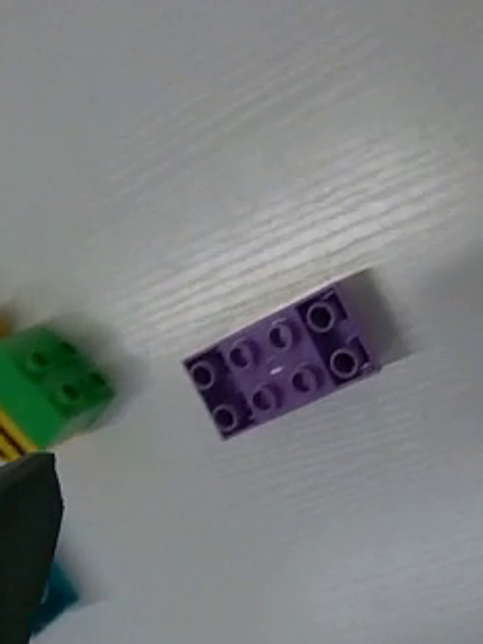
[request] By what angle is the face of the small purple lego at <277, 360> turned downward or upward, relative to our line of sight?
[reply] down by 18°
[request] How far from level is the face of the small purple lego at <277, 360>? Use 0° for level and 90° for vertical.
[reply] 3°
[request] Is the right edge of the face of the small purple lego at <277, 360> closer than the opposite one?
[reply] yep
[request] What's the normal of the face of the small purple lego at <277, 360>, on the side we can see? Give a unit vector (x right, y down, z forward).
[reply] (-0.38, 0.24, -0.89)
